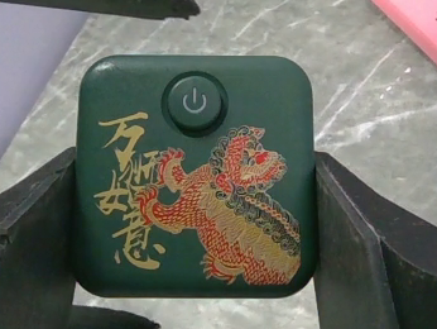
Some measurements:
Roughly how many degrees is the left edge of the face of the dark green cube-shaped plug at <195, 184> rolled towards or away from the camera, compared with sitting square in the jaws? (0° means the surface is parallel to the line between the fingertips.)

1° away

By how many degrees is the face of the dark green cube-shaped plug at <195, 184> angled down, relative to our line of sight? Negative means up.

-3

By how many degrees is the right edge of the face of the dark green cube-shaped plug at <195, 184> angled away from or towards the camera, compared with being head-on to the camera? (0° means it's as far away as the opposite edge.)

4° towards

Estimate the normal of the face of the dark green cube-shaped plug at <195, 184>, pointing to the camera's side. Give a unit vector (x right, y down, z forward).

(-0.02, -0.08, -1.00)

